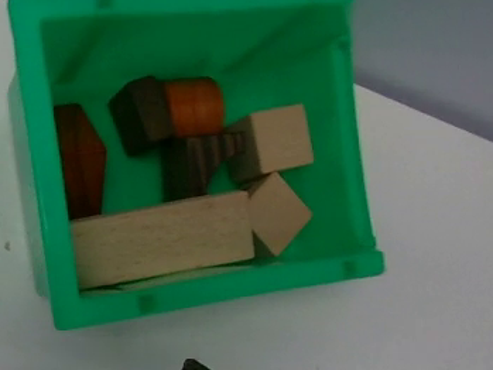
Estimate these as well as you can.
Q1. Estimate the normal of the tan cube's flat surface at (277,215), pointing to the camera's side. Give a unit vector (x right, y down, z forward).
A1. x=0.52, y=-0.11, z=-0.84

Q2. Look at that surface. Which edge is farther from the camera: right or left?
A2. right

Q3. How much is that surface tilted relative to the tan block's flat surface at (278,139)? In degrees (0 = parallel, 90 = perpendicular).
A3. 3°

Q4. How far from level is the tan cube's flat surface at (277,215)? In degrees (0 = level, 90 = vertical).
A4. 4°

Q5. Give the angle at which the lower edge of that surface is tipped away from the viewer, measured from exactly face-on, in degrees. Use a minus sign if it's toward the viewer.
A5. -4

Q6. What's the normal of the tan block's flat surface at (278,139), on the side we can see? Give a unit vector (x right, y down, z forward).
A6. x=0.48, y=-0.15, z=-0.86

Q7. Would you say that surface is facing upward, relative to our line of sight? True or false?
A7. true

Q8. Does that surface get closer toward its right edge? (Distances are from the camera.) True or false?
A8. false

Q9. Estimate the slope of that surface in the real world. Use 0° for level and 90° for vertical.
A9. 2°

